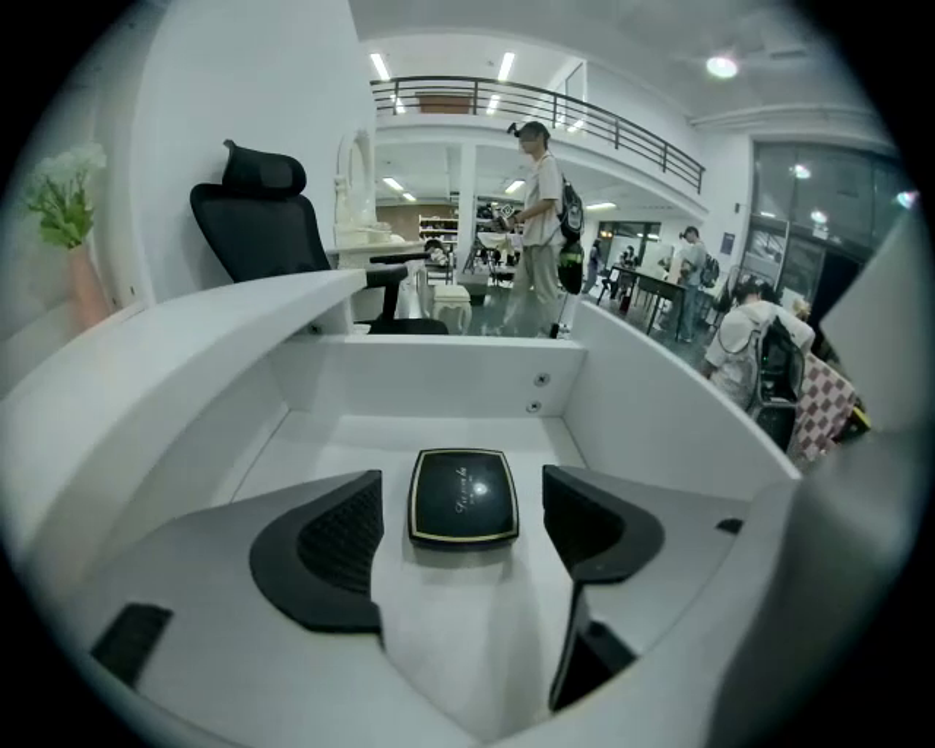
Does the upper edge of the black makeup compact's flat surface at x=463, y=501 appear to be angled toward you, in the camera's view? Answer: nope
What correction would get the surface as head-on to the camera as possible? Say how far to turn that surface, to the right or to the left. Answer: turn it 4° left
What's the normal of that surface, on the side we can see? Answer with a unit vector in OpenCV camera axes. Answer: [0.08, -0.82, -0.57]
